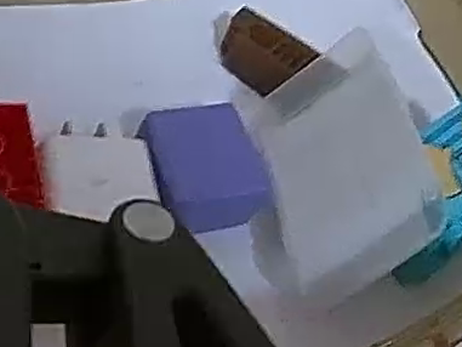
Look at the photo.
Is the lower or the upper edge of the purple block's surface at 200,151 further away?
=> Upper.
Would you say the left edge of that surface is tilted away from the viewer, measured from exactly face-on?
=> No.
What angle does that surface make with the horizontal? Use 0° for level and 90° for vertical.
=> 1°.
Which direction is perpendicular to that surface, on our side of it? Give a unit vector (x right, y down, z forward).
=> [0.39, -0.62, -0.68]
